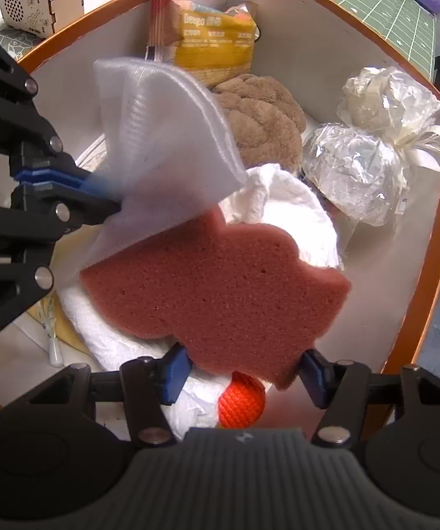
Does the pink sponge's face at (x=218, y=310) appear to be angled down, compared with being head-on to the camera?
Yes
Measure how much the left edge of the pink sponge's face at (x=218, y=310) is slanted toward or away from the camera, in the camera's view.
10° away from the camera
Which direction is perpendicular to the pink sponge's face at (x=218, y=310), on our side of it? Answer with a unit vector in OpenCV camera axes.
x=-0.15, y=0.18, z=-0.97
